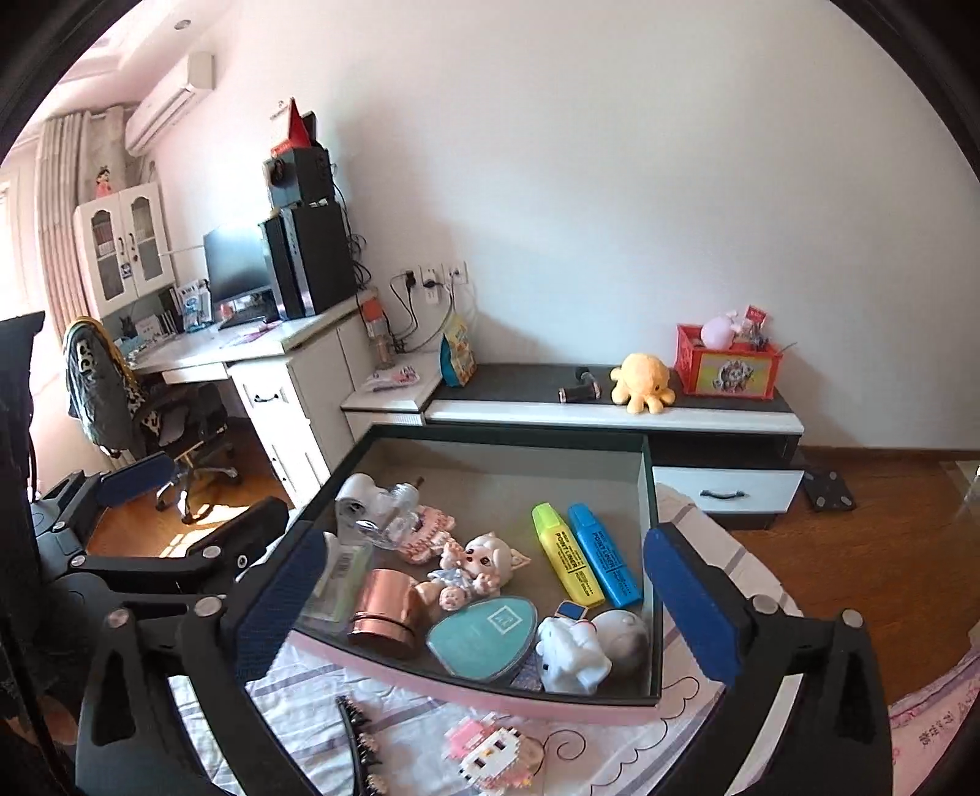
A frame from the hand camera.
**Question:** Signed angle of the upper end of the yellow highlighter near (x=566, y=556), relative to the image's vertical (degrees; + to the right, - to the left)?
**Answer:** -28

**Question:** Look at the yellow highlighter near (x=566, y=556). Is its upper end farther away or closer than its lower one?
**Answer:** farther away

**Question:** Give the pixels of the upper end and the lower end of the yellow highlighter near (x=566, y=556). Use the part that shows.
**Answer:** (x=538, y=504) and (x=593, y=608)

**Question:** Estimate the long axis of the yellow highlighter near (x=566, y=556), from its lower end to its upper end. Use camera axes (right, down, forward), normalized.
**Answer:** (-0.29, -0.51, 0.81)

